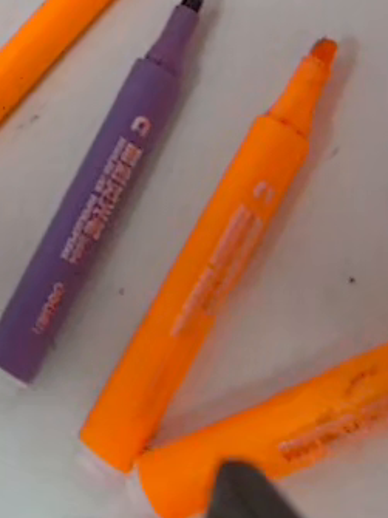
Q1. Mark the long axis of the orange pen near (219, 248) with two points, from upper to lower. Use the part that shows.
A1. (333, 41) and (102, 461)

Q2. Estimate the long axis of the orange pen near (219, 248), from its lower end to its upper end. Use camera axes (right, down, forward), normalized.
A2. (0.52, -0.85, 0.03)

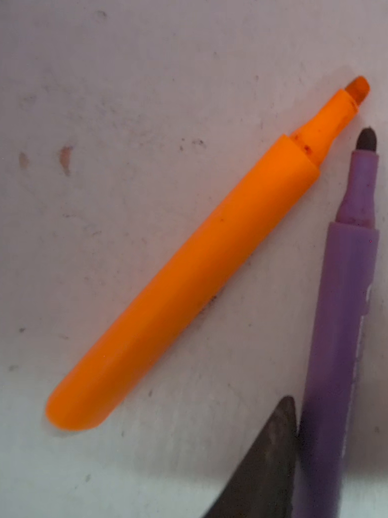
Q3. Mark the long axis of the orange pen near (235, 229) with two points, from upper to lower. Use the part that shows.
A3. (365, 80) and (60, 429)

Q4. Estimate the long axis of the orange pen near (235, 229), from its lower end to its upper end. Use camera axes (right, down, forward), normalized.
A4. (0.60, -0.71, -0.36)

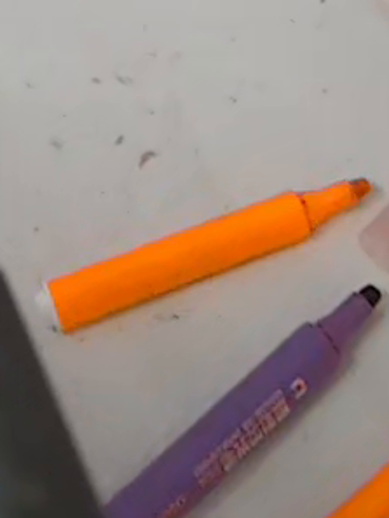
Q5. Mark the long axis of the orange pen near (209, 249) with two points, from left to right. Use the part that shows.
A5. (51, 311) and (371, 186)

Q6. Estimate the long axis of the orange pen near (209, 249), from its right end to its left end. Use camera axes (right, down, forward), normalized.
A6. (-0.92, 0.36, -0.14)

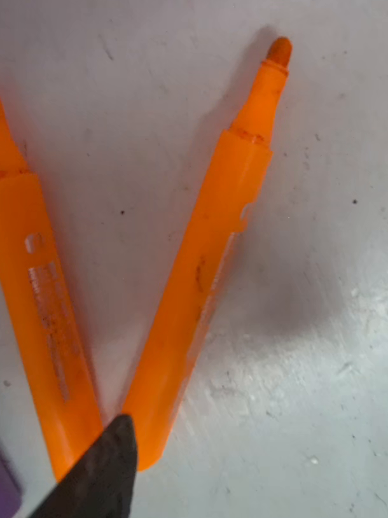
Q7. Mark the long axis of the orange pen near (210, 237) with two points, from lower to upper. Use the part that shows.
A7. (128, 465) and (282, 37)

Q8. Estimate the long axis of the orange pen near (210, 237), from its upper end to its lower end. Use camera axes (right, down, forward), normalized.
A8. (-0.33, 0.89, 0.32)

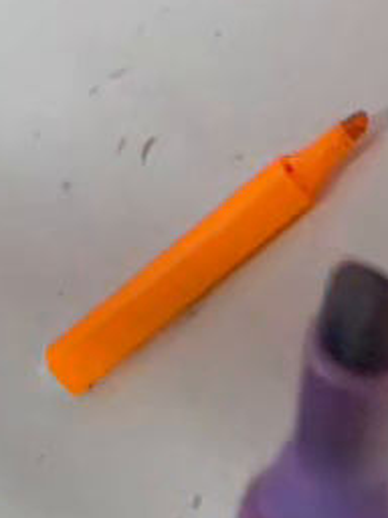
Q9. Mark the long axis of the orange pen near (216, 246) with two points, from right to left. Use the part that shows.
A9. (370, 118) and (56, 379)

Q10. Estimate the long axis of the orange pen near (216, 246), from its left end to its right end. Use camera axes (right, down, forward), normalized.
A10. (0.74, -0.55, -0.39)

